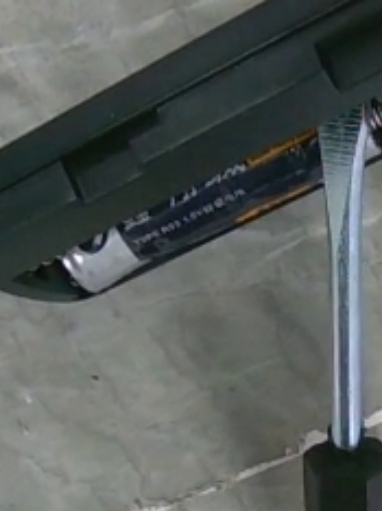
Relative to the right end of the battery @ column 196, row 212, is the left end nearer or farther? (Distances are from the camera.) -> farther
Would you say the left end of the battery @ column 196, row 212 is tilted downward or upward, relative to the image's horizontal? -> down
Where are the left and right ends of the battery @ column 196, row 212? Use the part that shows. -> column 68, row 275 and column 323, row 150
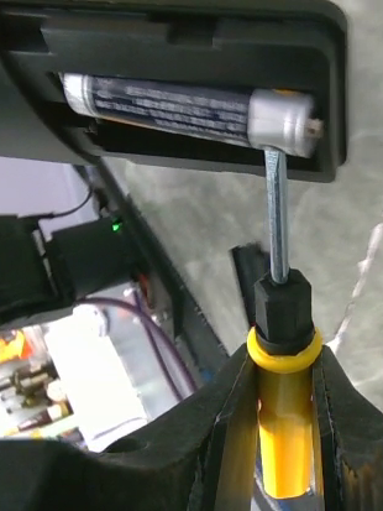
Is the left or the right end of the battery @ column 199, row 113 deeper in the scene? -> left
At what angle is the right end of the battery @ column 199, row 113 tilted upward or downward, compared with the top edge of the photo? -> down by 9°
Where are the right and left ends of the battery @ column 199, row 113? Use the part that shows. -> column 321, row 132 and column 62, row 92
